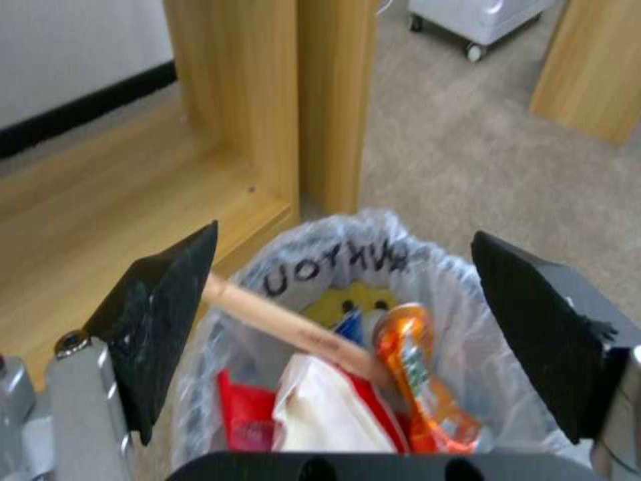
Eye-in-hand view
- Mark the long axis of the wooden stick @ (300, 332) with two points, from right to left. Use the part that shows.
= (396, 379) and (204, 286)
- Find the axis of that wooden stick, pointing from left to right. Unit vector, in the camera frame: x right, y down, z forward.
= (0.88, 0.39, 0.28)
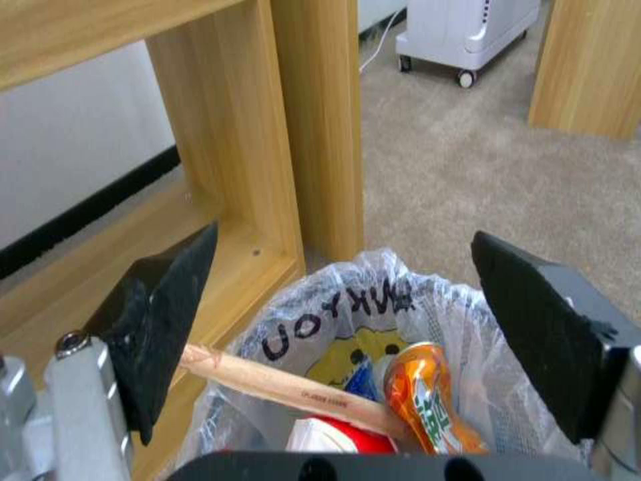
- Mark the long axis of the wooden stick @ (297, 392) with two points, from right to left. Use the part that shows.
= (413, 428) and (182, 355)
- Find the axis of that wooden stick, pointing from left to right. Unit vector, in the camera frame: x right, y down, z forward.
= (0.93, 0.30, 0.22)
